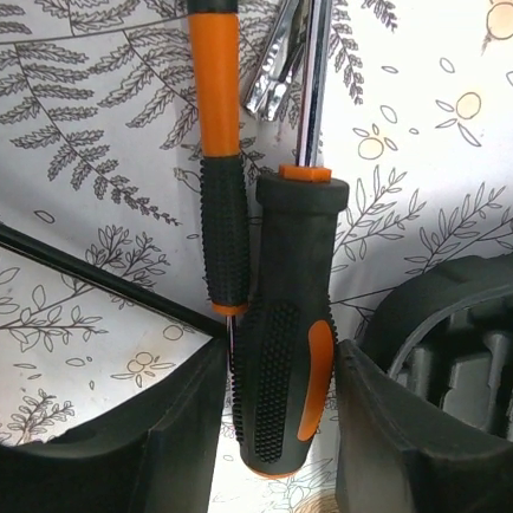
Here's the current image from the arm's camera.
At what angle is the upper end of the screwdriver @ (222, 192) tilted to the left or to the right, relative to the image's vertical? Left by 3 deg
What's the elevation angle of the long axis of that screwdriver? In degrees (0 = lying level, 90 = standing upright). 2 deg
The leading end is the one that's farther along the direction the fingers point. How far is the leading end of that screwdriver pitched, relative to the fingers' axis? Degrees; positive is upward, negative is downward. 67
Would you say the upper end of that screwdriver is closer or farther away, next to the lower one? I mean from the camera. Closer
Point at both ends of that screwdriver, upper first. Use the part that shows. (212, 0) and (231, 359)
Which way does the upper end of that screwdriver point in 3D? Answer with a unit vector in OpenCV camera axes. [-0.02, -0.92, -0.39]
